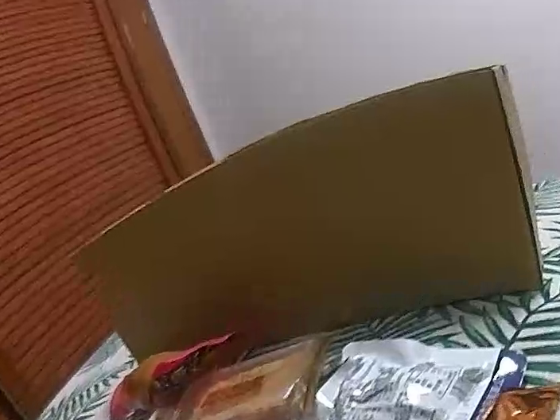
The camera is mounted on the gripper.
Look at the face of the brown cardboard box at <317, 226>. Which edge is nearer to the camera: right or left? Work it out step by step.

Normal (right, down, forward): x=-0.37, y=0.36, z=-0.86
Result: Right

